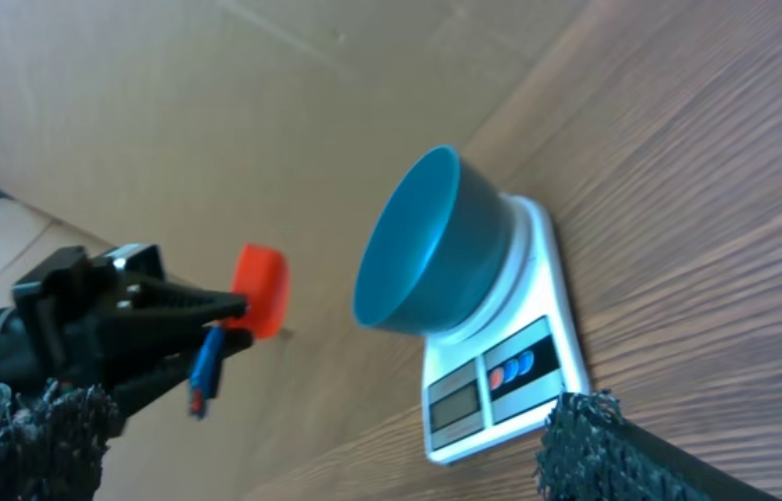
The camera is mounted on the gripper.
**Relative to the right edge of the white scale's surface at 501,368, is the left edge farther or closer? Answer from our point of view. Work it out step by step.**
Normal (right, down, forward): [-0.85, -0.35, -0.39]
Result: Farther

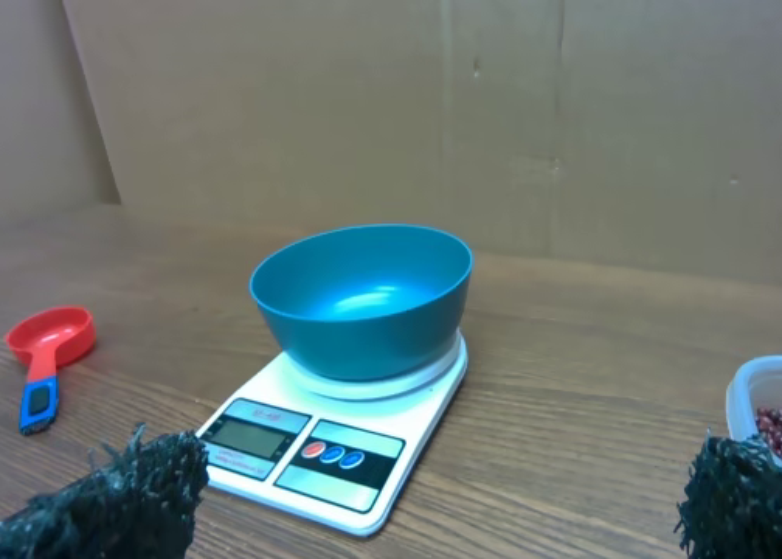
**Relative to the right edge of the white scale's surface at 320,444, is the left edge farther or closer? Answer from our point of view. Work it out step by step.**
Normal (right, down, forward): [-0.14, -0.84, -0.52]
Result: Farther

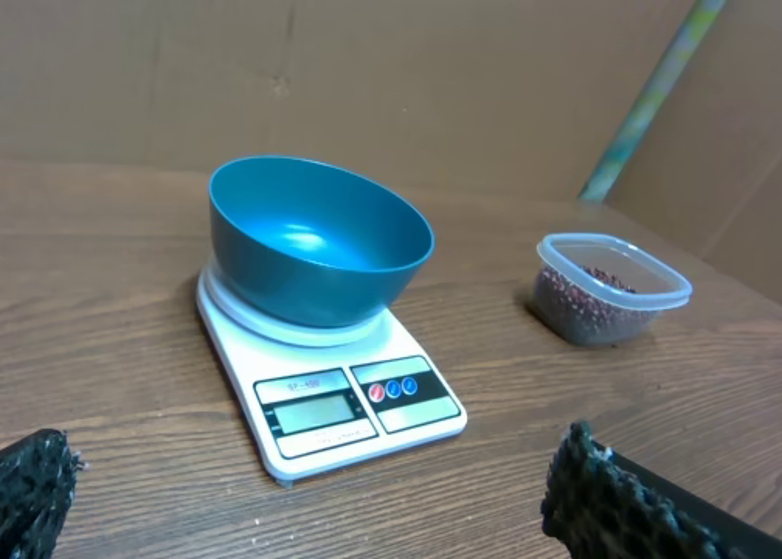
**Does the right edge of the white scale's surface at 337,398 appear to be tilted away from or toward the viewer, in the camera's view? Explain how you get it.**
Normal (right, down, forward): [0.39, -0.74, -0.55]
Result: Away from the viewer

